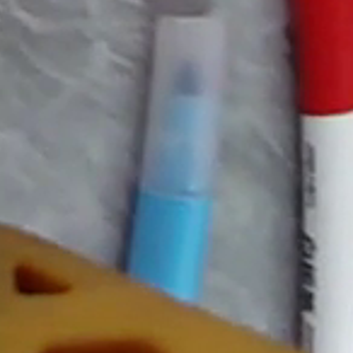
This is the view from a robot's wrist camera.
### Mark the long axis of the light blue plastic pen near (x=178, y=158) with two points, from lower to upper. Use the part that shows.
(x=159, y=299) and (x=193, y=15)

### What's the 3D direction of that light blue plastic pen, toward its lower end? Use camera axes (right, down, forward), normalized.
x=-0.09, y=1.00, z=0.04

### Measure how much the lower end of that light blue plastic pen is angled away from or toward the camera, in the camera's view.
Away from the camera by 1°.

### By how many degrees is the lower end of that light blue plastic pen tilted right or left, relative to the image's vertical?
Left by 7°.

